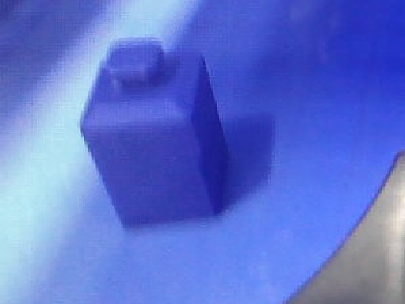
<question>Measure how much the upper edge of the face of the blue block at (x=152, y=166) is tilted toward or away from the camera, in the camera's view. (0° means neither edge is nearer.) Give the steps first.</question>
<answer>Normal (right, down, forward): [-0.07, 0.73, -0.68]
Result: 48° toward the camera</answer>
